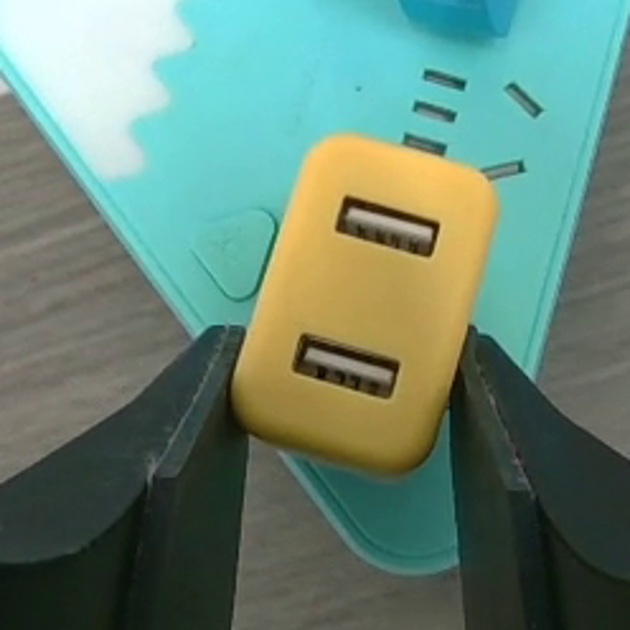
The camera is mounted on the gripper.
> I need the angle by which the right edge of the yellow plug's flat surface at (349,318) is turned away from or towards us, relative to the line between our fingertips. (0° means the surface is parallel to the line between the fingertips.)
towards us by 2 degrees
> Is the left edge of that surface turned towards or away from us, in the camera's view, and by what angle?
away from us by 3 degrees
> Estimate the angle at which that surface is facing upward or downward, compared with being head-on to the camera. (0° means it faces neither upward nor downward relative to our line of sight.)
upward by 5 degrees
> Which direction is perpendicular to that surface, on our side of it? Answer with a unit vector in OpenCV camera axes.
x=-0.08, y=-0.09, z=-0.99
